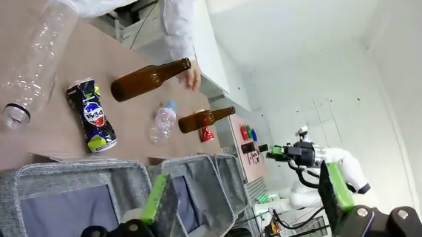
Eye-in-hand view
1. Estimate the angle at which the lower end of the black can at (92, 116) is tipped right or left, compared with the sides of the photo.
Right by 21 deg.
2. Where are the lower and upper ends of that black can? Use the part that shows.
(106, 150) and (79, 81)
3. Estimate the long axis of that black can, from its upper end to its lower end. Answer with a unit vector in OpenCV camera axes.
x=0.34, y=0.92, z=0.18
